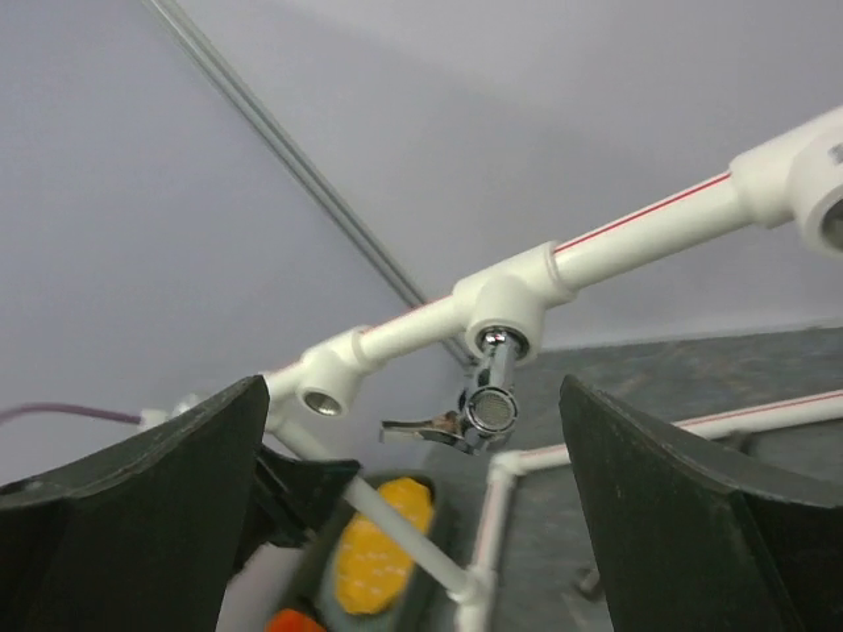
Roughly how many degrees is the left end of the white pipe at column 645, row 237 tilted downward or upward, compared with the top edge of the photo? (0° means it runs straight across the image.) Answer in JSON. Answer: {"direction": "down", "degrees": 24}
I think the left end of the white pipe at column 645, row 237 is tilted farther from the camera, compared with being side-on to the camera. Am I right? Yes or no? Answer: Yes.
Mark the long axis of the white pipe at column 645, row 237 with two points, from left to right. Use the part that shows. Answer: column 560, row 275 and column 742, row 194
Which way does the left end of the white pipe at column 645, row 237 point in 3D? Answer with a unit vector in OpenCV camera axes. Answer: x=-0.72, y=0.34, z=0.60
